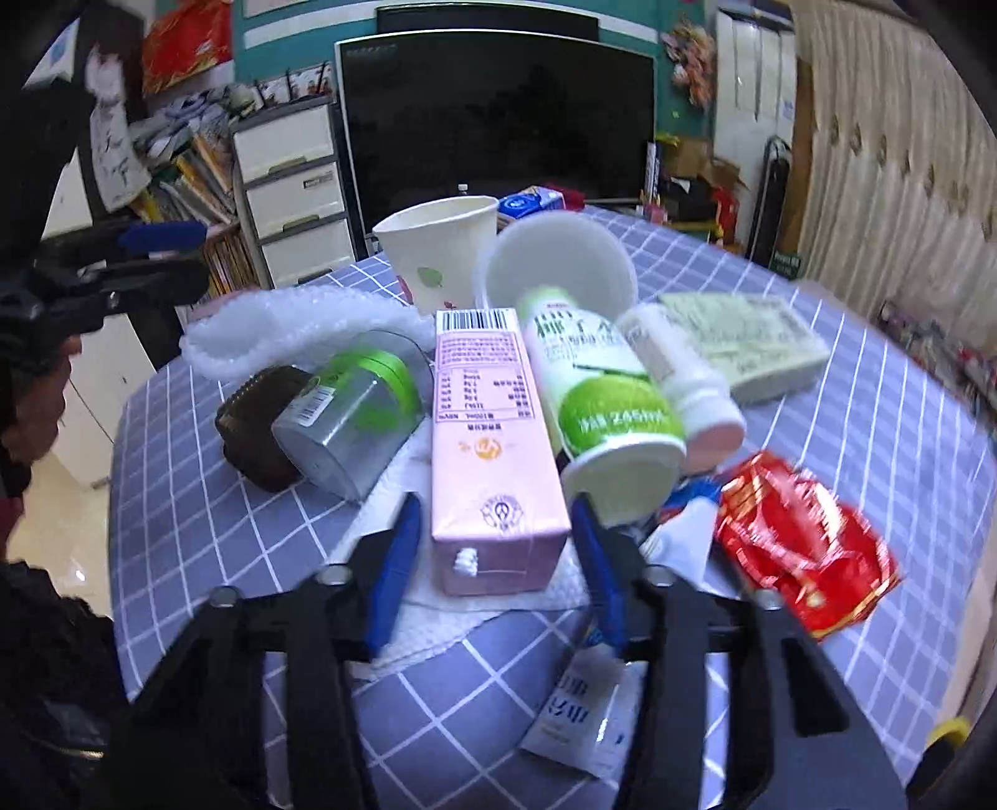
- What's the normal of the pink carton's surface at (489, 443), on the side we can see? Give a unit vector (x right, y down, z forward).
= (-0.04, -0.70, -0.71)
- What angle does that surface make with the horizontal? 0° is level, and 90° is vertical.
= 1°
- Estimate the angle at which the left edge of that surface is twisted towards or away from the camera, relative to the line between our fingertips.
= away by 3°
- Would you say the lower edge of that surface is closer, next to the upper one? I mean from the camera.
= yes
